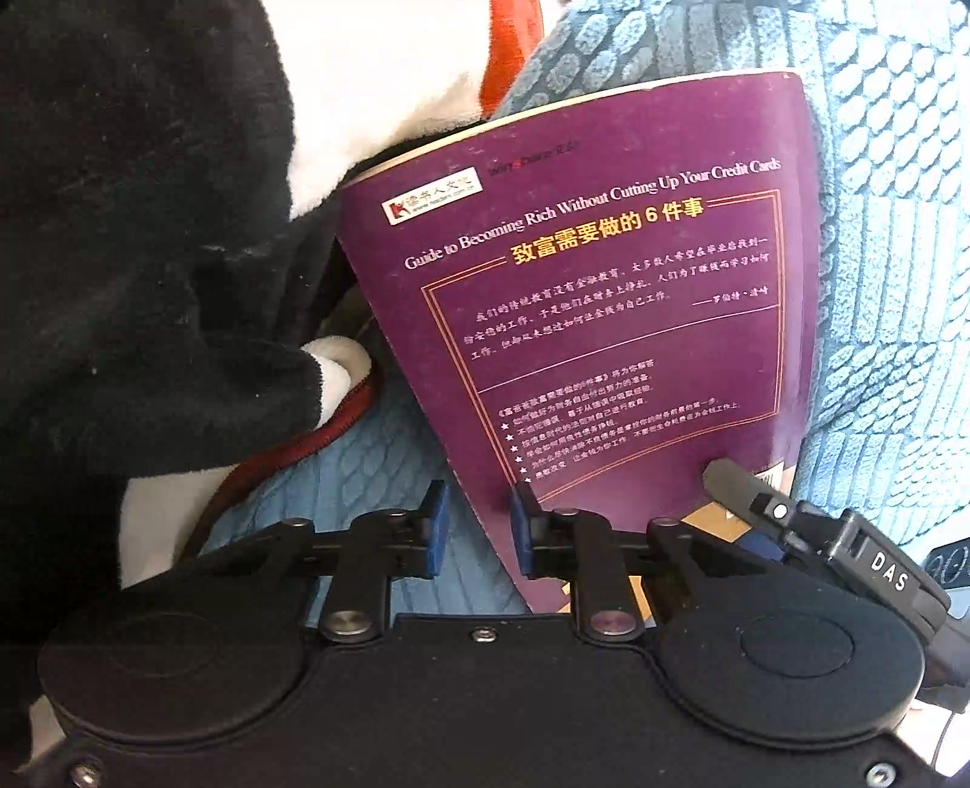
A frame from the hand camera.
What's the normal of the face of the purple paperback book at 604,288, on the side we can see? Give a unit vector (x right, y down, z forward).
x=0.11, y=0.51, z=-0.85
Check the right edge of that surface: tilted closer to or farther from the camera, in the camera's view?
farther from the camera
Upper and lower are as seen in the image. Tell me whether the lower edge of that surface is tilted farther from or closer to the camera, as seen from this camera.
farther from the camera
